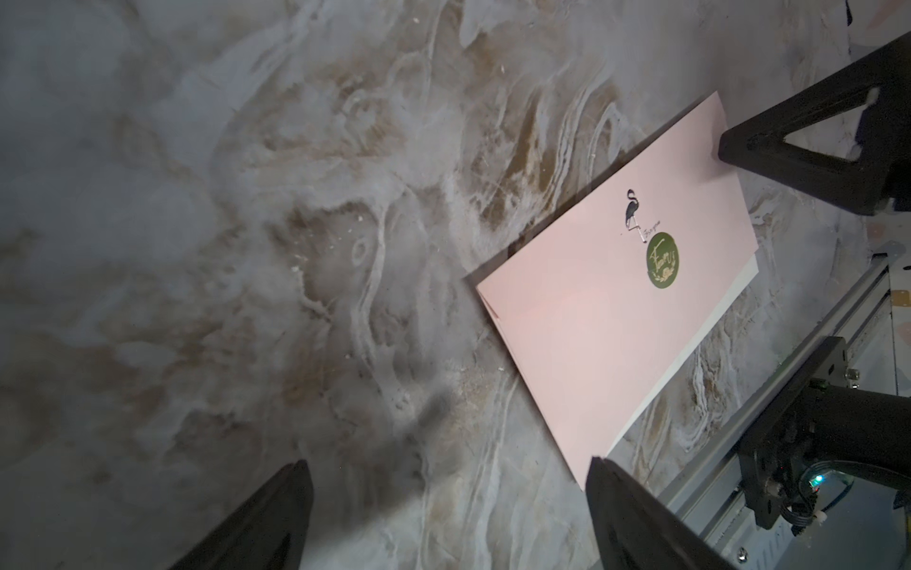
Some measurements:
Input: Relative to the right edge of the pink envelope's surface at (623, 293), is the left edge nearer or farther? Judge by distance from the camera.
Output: Nearer
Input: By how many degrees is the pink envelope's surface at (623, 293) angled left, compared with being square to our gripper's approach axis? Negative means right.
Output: -29
